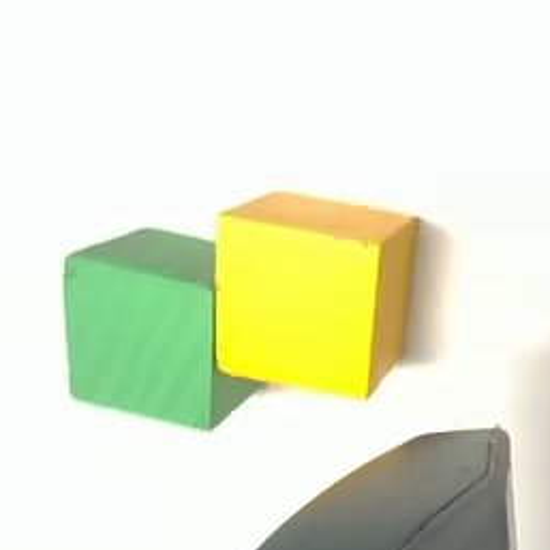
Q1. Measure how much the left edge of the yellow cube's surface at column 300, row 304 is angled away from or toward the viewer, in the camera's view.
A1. away from the viewer by 21 degrees

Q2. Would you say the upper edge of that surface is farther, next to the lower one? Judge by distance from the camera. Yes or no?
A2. no

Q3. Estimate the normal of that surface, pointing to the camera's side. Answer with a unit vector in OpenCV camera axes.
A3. x=-0.36, y=0.22, z=-0.90

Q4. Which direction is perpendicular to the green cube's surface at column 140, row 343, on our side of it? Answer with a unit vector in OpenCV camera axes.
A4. x=-0.39, y=0.23, z=-0.89

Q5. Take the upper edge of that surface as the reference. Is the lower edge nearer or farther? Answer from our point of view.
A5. farther

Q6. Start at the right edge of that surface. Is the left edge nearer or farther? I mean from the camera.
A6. farther

